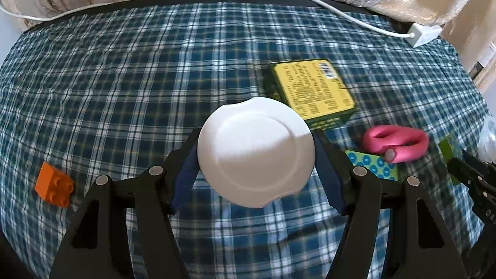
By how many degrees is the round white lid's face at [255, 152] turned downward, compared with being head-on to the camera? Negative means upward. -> -14
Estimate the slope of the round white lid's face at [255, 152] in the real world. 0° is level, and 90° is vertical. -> 6°
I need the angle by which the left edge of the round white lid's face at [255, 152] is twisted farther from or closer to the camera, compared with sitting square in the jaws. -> closer by 4°
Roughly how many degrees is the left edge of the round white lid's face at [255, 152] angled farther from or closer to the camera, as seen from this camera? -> closer by 4°
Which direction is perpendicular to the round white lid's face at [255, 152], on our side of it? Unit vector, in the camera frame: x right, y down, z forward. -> (0.04, -0.30, -0.95)
